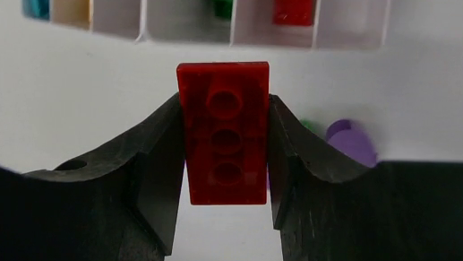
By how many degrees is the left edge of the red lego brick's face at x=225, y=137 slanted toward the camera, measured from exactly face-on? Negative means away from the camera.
-3
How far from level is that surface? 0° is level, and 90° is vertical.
15°
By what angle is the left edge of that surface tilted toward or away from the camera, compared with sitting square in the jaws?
0°
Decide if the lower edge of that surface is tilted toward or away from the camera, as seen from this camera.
away
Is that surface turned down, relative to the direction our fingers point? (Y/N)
N
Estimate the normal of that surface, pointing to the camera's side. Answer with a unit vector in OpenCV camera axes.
x=-0.03, y=0.50, z=-0.87
